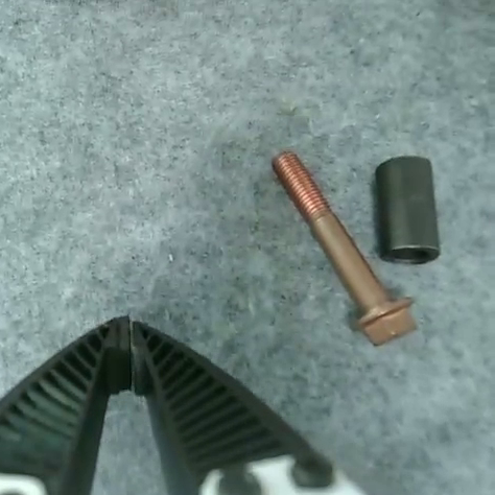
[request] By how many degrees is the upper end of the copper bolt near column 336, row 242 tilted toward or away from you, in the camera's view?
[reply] away by 17 degrees
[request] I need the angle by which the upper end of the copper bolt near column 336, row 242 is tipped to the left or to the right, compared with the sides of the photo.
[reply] left by 32 degrees
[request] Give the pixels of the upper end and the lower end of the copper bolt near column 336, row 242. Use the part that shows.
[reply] column 281, row 153 and column 396, row 338
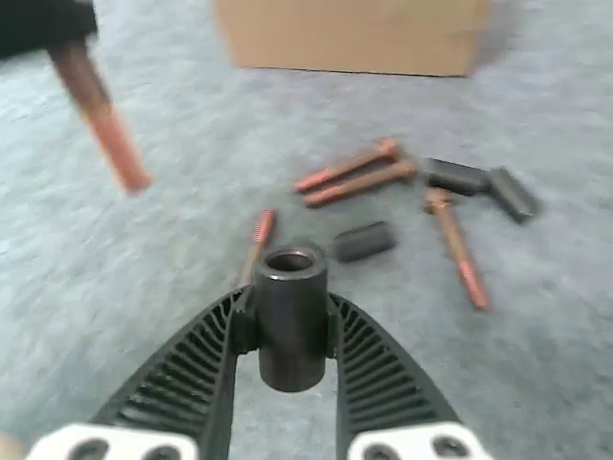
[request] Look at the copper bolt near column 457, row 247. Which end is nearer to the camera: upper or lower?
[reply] lower
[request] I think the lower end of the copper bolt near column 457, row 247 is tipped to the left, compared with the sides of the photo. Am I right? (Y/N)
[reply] N
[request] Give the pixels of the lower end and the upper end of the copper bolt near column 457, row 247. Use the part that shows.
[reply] column 484, row 310 and column 432, row 187
